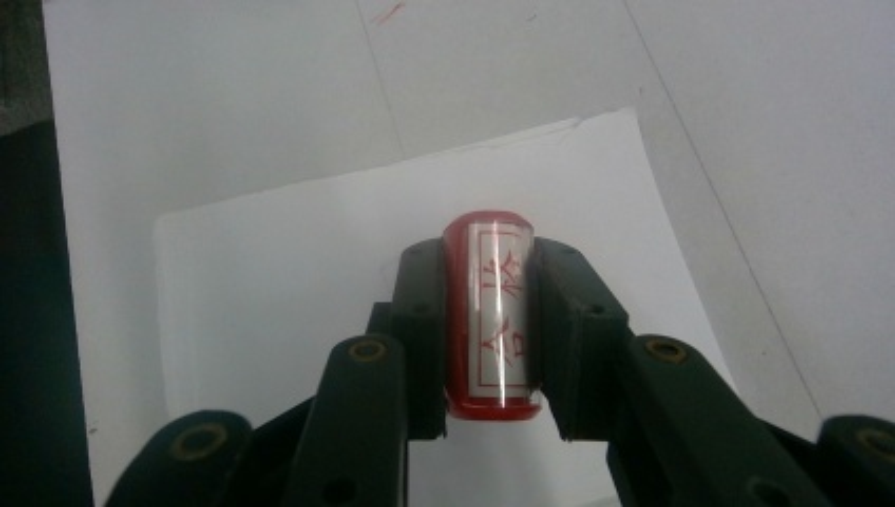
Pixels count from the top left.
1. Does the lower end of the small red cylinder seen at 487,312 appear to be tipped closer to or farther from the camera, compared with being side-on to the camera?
closer
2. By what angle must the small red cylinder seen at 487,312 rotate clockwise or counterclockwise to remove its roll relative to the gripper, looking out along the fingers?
turn it CCW by 1°
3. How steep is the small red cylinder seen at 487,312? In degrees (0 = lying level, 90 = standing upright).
4°
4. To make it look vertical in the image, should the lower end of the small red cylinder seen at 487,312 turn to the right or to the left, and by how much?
0°
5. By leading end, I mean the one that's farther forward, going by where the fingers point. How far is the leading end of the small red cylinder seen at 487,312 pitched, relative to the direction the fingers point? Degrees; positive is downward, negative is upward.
-54
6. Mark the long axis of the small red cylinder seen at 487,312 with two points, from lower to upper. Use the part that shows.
487,419 and 486,211
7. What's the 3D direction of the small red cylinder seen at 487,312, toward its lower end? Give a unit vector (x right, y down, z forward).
(-0.02, 0.95, -0.32)
